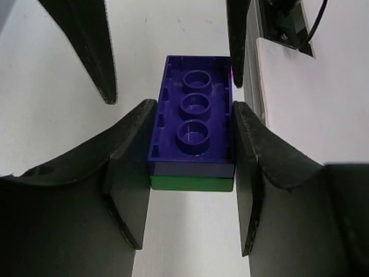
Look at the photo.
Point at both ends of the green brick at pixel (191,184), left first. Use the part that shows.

(150,183) and (233,185)

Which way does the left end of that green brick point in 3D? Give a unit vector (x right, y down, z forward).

x=-1.00, y=-0.03, z=0.07

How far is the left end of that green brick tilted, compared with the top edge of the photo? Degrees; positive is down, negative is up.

-2

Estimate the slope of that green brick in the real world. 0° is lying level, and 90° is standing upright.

29 degrees

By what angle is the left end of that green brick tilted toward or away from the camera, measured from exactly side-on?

3 degrees away

